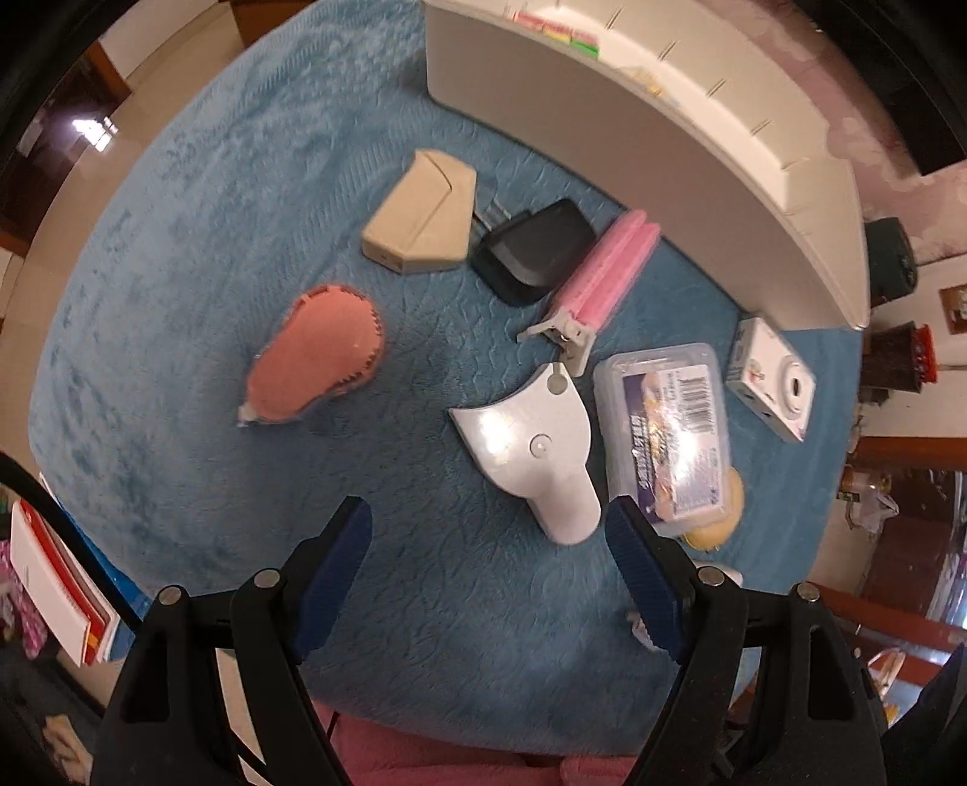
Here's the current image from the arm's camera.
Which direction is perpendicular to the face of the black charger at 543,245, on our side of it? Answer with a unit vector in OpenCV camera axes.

[0.26, 0.03, -0.97]

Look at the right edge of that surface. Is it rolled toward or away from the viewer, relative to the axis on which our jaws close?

away from the viewer

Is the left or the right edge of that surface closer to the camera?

the left edge

